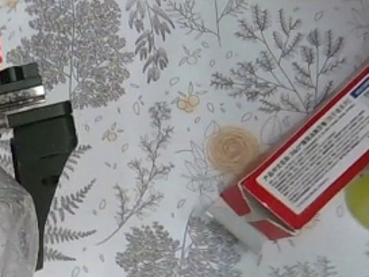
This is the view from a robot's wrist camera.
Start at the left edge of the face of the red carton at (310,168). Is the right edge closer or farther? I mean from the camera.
farther

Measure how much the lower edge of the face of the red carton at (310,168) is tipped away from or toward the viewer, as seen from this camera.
20° toward

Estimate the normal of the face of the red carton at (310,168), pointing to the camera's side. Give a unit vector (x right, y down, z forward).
(0.21, -0.37, -0.91)

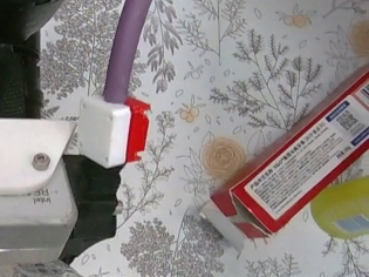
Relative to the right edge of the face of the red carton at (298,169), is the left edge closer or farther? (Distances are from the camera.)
closer

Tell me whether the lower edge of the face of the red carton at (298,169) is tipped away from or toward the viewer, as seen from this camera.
toward

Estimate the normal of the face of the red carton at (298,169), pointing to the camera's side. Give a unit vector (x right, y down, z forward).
(0.29, -0.32, -0.90)

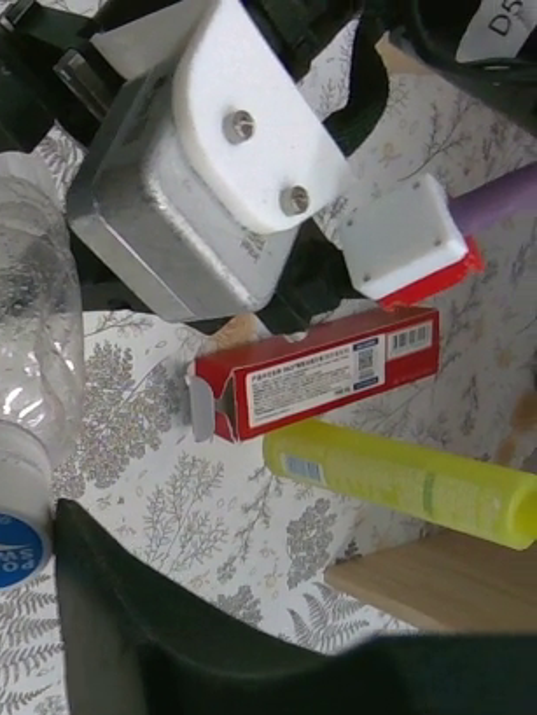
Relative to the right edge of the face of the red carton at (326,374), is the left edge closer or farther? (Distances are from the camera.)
closer

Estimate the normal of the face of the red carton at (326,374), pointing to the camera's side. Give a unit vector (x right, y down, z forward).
(0.69, 0.12, -0.72)

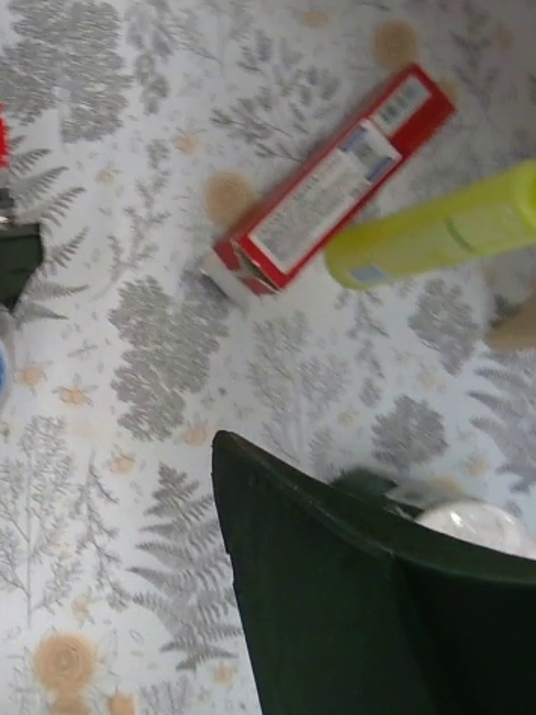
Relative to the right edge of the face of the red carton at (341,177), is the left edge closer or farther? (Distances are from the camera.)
closer

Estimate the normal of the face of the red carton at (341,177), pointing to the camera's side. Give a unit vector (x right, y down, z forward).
(0.41, -0.01, -0.91)

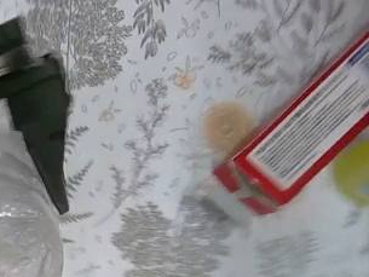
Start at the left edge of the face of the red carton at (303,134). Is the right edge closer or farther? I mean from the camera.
farther

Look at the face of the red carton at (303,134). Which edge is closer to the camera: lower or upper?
lower

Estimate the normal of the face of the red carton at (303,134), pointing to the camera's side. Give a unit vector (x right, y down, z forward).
(0.21, -0.34, -0.92)

